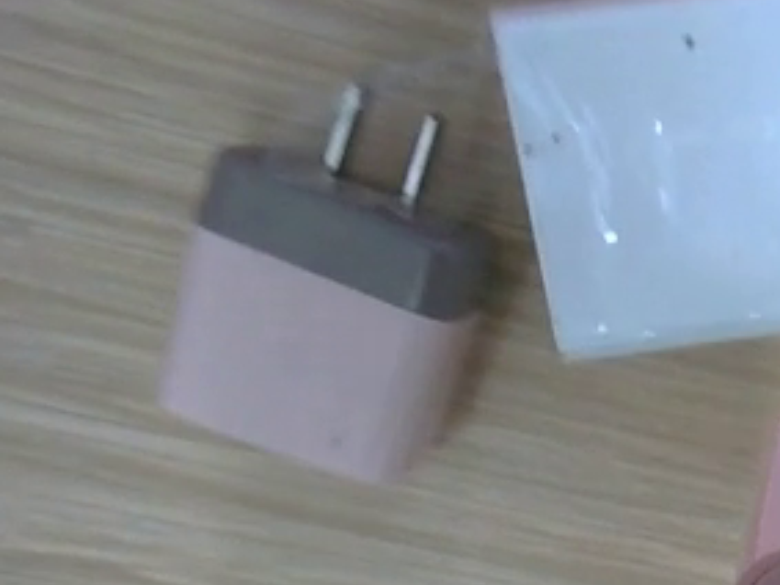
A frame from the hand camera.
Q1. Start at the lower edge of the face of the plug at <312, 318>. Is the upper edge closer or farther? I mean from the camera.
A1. Closer.

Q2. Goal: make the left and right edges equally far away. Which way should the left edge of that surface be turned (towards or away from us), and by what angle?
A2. Turn it 23 degrees towards us.

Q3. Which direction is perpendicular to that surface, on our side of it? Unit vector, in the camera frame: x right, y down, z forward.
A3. [-0.33, 0.16, -0.93]

